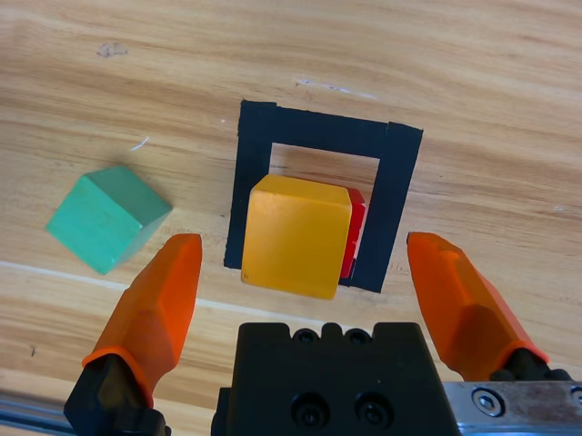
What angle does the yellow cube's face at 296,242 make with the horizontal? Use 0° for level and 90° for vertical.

2°.

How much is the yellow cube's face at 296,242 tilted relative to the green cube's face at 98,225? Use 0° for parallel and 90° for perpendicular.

1°.

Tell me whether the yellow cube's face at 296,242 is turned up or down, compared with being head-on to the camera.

Down.

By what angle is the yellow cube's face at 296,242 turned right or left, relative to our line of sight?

Left by 4°.

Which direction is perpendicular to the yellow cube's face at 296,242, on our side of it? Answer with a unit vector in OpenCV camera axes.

[-0.09, 0.24, -0.97]

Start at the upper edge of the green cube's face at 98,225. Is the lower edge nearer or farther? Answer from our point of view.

Farther.

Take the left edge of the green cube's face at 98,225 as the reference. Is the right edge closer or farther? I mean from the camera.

Closer.

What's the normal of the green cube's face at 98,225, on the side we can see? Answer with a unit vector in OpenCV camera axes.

[-0.08, 0.25, -0.96]

